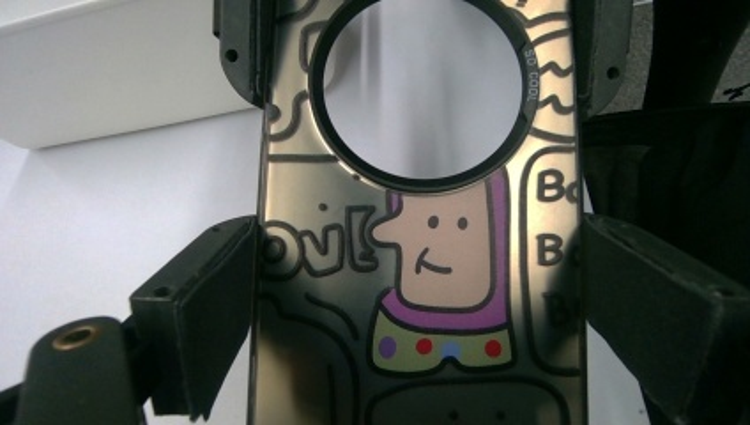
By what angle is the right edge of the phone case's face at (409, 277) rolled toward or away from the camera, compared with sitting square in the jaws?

Toward the camera by 2 degrees

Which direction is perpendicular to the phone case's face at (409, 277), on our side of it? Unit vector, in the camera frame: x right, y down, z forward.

(-0.03, -0.08, -1.00)

